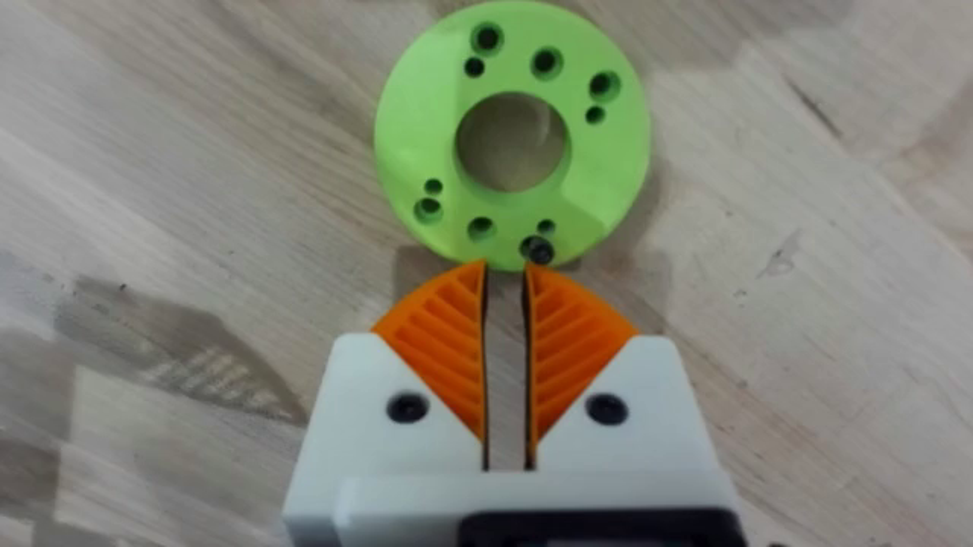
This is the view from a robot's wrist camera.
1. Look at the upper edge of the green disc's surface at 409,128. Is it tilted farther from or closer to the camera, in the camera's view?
closer to the camera
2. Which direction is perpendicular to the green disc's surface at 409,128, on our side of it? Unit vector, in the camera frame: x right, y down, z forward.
(-0.02, 0.41, -0.91)
